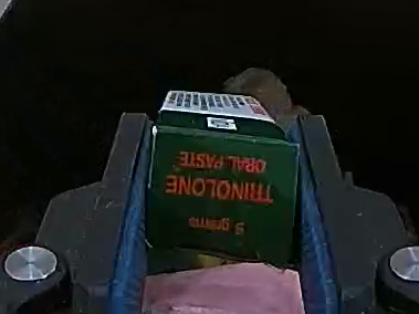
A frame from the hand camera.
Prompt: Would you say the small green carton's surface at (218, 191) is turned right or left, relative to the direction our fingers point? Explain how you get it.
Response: Normal (right, down, forward): (-0.20, 0.14, -0.97)
Fingers: (0.00, -0.51, 0.86)
Result: left

